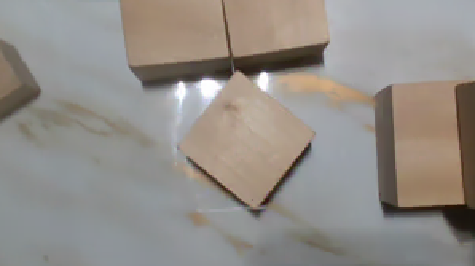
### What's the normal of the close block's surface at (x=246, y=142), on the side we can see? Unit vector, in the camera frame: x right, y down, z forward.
x=-0.07, y=0.04, z=-1.00

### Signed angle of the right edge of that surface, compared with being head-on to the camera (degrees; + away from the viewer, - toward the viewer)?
-3

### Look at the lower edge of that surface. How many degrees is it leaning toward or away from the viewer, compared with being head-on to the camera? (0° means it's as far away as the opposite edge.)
3 degrees away

